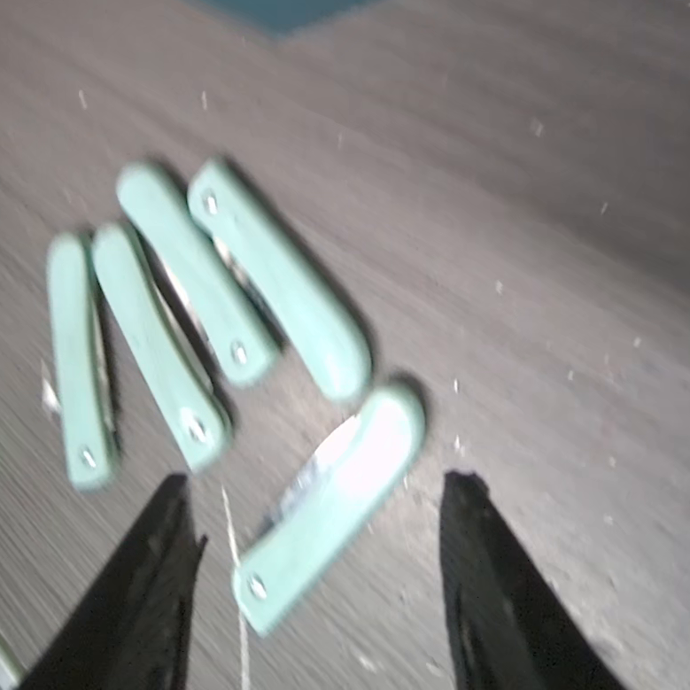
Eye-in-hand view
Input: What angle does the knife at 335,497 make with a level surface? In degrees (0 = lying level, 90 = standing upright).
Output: 1 degree
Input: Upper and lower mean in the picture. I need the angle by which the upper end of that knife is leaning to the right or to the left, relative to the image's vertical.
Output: 38 degrees to the right
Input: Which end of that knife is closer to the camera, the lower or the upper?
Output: The upper end
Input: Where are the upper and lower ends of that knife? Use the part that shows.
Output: 416,394 and 243,614
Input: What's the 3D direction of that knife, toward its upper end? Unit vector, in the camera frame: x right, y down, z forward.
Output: [0.58, -0.70, -0.41]
